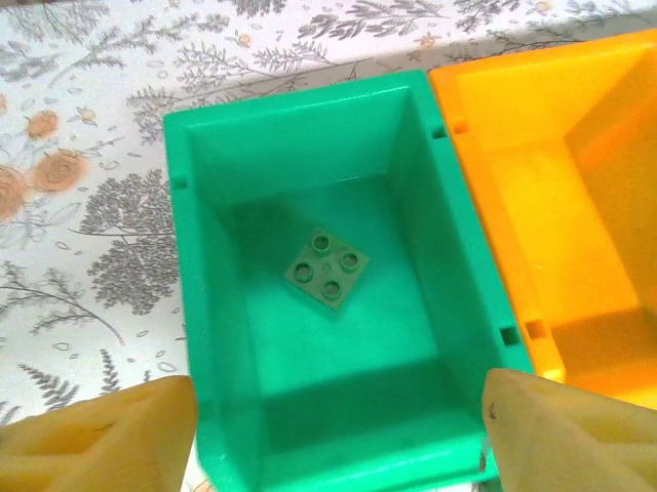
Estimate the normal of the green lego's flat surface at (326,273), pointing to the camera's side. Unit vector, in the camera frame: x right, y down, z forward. (0.03, -0.29, -0.96)
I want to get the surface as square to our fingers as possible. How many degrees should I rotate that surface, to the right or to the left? turn it 4 degrees left
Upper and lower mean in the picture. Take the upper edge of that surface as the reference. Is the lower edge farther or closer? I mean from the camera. closer
